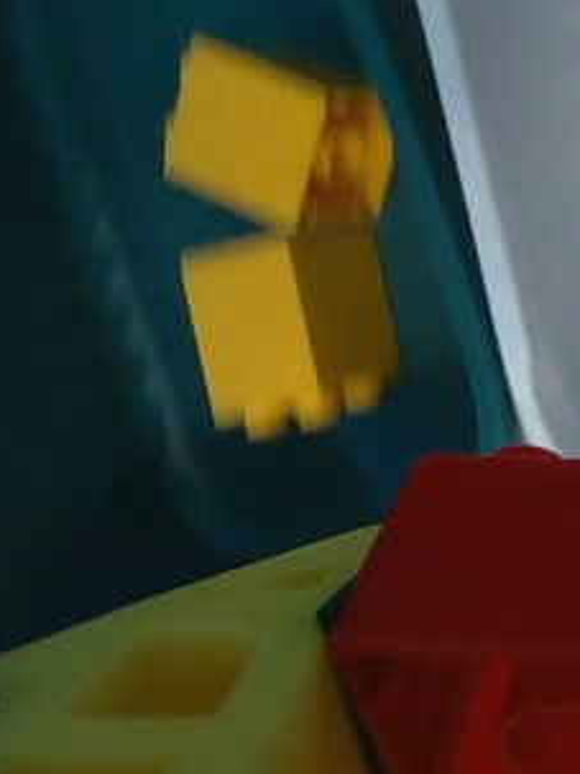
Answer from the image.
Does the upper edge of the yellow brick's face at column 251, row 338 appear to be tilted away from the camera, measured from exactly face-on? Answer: no
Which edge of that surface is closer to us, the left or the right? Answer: right
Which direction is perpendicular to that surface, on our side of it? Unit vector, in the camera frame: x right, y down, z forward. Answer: x=-0.64, y=0.25, z=-0.73
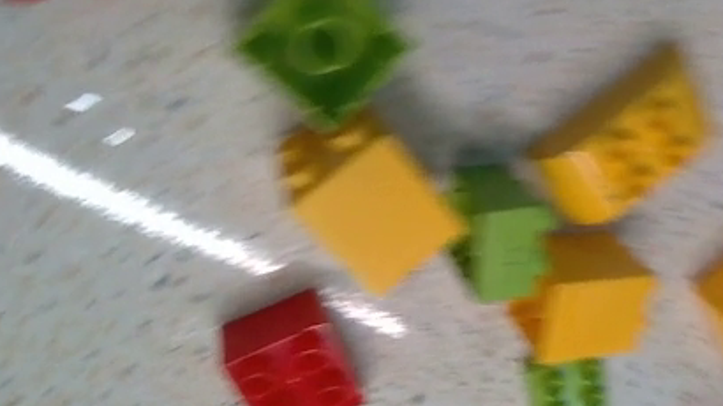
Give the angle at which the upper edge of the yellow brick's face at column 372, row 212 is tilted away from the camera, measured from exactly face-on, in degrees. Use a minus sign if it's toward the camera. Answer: -26
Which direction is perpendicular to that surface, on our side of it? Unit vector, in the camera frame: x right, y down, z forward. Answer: x=0.17, y=0.42, z=-0.89
